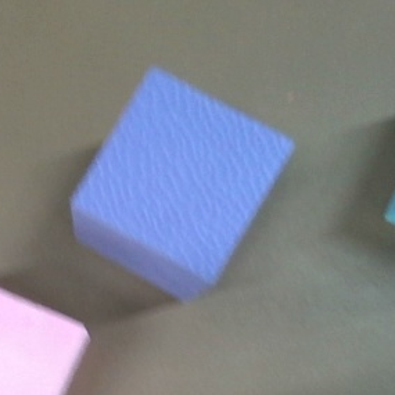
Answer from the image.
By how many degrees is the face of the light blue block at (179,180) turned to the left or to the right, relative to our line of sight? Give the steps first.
Normal (right, down, forward): (0.17, -0.28, -0.95)
Result: to the right by 8°
